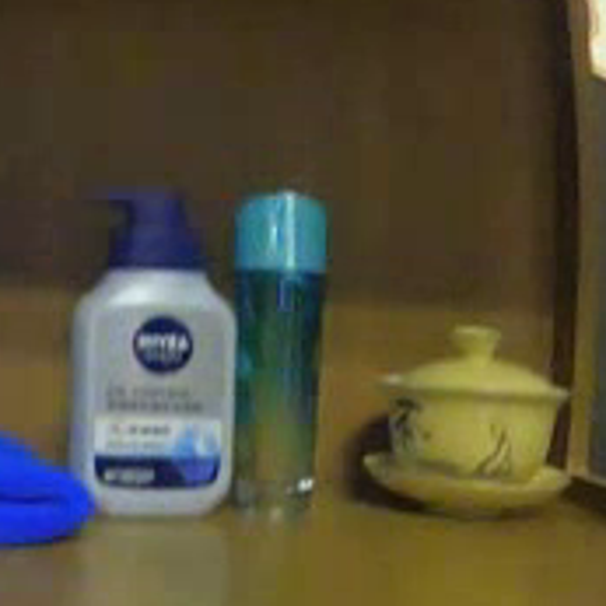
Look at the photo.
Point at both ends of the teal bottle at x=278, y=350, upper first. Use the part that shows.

x=282, y=190 and x=269, y=510

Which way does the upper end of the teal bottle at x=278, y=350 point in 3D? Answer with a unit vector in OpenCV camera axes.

x=0.05, y=-1.00, z=-0.02

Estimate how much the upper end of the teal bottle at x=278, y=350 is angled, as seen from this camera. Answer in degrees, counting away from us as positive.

-4

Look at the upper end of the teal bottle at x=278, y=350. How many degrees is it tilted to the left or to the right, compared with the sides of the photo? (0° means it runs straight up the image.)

to the right by 2°

